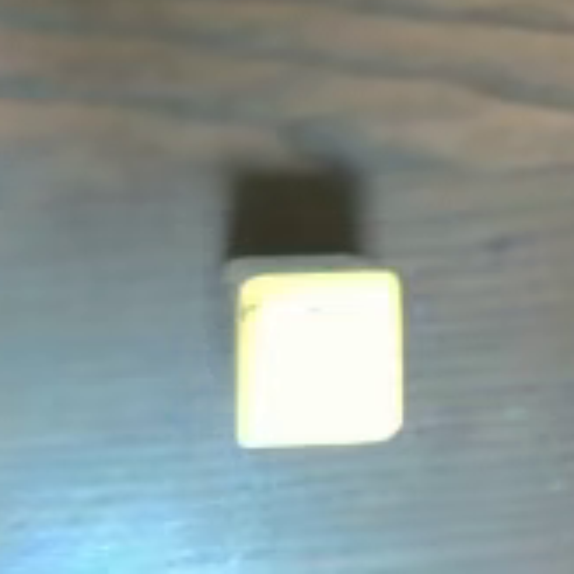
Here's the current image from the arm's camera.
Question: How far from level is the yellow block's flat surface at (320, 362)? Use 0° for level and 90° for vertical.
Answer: 1 deg

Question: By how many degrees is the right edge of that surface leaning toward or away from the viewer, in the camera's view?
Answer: away from the viewer by 13 deg

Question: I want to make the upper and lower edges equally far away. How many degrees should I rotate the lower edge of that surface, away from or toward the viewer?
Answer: turn it toward the viewer by 11 deg

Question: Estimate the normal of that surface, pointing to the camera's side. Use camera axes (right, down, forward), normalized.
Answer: (0.19, 0.13, -0.97)

